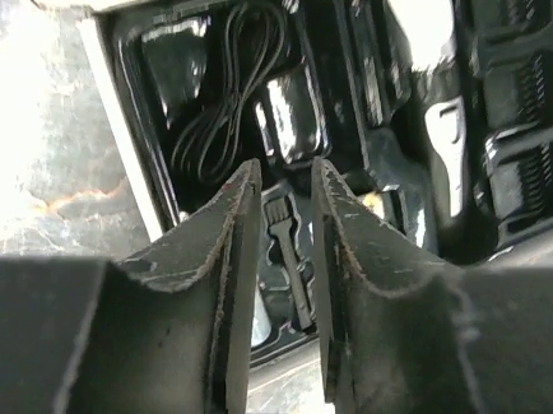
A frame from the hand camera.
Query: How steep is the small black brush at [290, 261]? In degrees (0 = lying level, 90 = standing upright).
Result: 0°
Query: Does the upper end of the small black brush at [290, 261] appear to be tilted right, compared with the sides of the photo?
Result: no
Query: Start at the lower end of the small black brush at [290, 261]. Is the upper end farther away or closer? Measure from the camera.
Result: closer
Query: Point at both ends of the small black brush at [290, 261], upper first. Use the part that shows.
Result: [274, 199] and [308, 328]
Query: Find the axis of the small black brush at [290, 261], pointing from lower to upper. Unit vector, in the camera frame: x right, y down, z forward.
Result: [-0.23, -0.87, -0.43]
